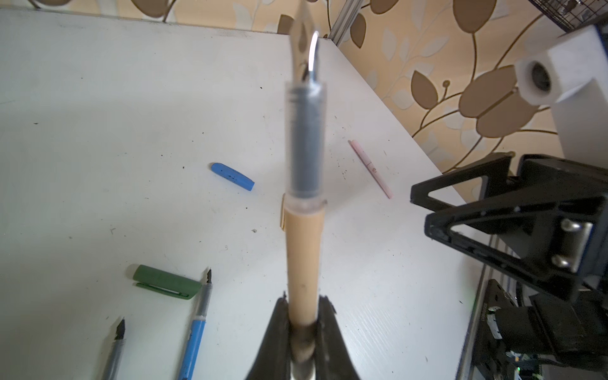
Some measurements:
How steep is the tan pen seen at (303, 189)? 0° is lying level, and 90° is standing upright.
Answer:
48 degrees
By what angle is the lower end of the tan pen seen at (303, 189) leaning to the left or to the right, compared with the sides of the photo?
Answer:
0 degrees
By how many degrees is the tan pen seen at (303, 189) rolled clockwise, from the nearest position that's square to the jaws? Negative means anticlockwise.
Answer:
0
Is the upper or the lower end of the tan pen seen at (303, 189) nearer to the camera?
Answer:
upper
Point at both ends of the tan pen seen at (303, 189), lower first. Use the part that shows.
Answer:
(303, 379) and (304, 0)
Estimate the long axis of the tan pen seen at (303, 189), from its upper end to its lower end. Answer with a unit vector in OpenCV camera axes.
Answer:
[0.00, 0.92, 0.39]
